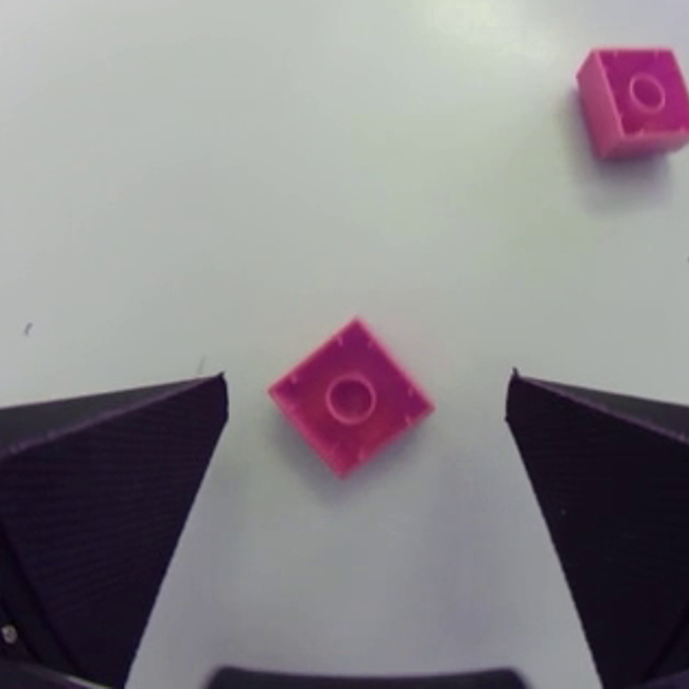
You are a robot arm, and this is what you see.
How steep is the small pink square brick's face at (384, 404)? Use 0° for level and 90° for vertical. 2°.
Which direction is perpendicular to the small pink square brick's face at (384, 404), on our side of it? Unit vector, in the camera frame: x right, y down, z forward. (-0.11, 0.01, -0.99)
